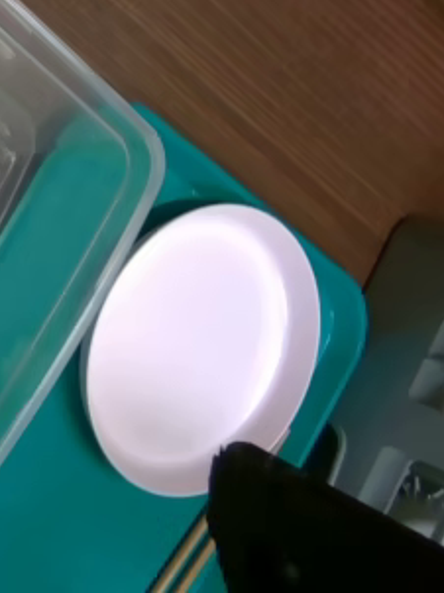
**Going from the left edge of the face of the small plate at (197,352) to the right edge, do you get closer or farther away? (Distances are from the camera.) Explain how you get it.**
Normal (right, down, forward): [0.71, 0.22, -0.67]
Result: farther away

